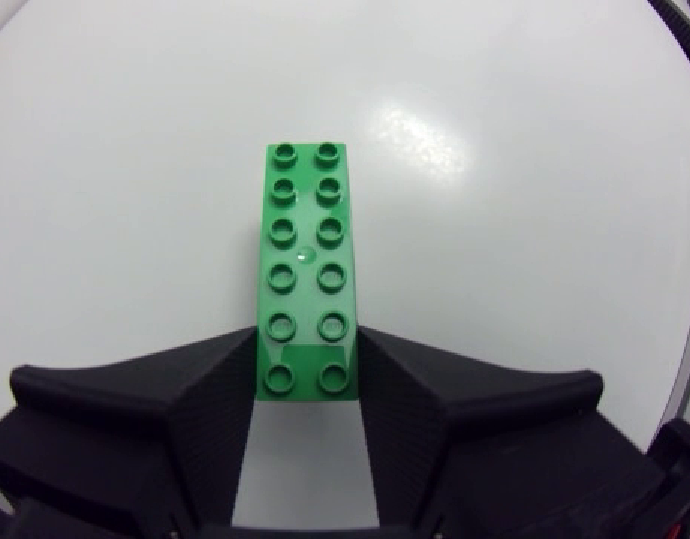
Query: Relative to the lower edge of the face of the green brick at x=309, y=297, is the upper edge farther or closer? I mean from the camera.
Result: Farther.
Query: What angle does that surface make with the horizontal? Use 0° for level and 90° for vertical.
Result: 11°.
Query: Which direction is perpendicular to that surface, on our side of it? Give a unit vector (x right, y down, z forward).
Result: (0.13, -0.32, -0.94)
